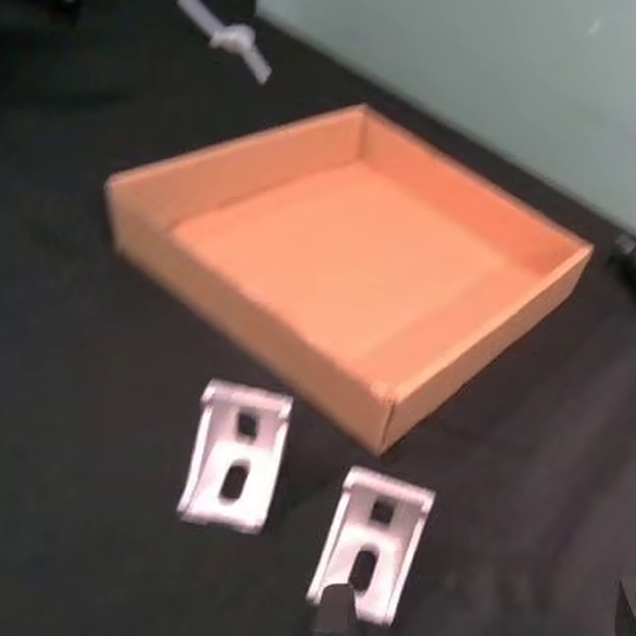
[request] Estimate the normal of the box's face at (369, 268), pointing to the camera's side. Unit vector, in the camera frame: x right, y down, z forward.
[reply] x=0.13, y=-0.73, z=-0.67
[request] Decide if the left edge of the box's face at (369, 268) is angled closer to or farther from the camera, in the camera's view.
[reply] closer
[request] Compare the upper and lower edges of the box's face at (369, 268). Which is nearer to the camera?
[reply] lower
